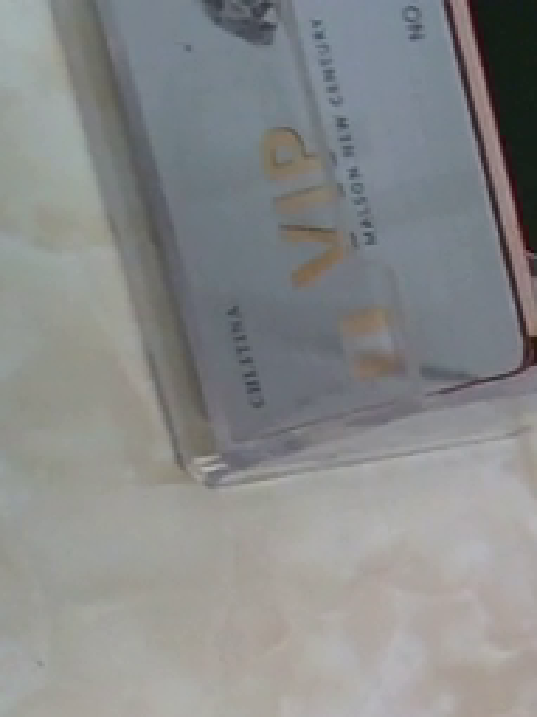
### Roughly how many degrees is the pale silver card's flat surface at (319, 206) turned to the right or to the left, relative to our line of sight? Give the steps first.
Normal (right, down, forward): [-0.25, -0.12, -0.96]
Result: Left by 12 degrees

